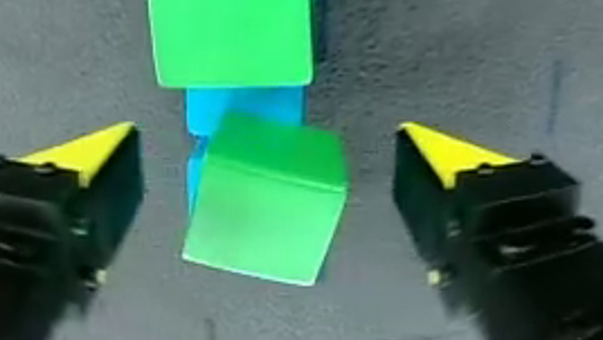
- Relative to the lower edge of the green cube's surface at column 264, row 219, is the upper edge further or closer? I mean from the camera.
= Closer.
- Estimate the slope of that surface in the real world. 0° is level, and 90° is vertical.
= 1 deg.
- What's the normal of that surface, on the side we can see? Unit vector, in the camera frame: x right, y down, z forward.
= (-0.03, 0.48, -0.88)
